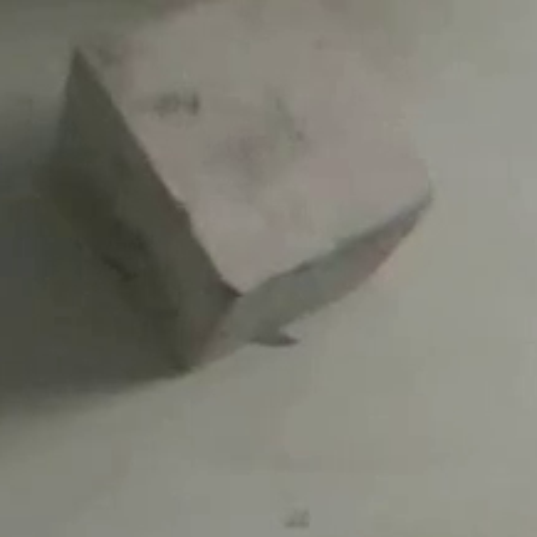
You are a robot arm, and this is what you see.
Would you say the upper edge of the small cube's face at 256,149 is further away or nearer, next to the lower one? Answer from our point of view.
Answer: further away
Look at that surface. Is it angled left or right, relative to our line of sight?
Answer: right
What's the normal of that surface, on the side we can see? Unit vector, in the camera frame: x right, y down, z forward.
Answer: x=0.24, y=-0.38, z=-0.90
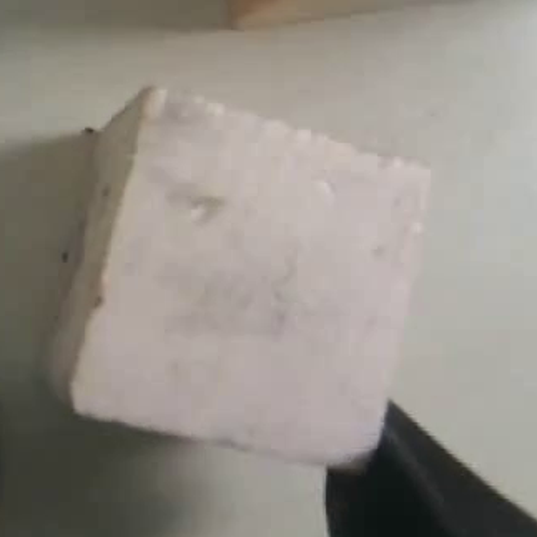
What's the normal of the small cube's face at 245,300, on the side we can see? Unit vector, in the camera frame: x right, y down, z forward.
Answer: x=0.32, y=-0.01, z=-0.95
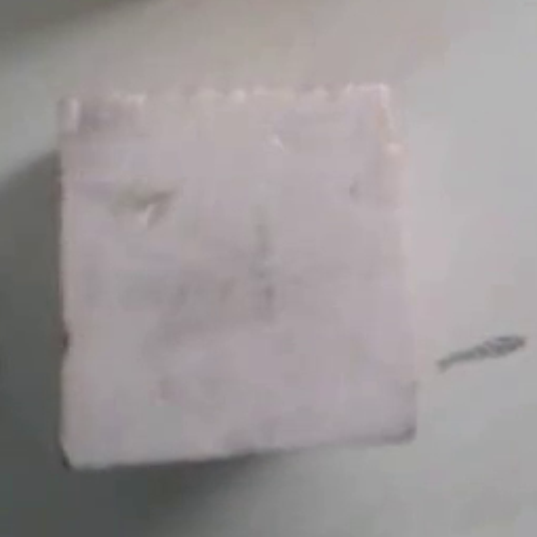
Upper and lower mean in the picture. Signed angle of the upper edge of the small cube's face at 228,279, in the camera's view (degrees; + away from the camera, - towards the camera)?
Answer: -1
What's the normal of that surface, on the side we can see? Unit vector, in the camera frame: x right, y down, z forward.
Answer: x=0.01, y=0.01, z=-1.00
